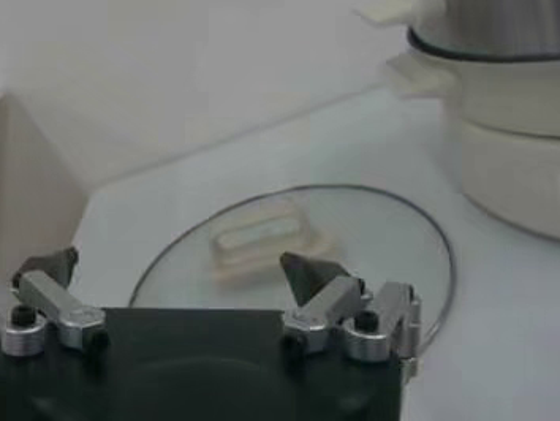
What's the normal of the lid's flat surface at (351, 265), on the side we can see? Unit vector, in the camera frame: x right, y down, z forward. [-0.30, -0.79, -0.53]
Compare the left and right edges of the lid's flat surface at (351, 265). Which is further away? Left
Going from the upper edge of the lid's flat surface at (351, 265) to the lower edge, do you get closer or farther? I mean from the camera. Closer
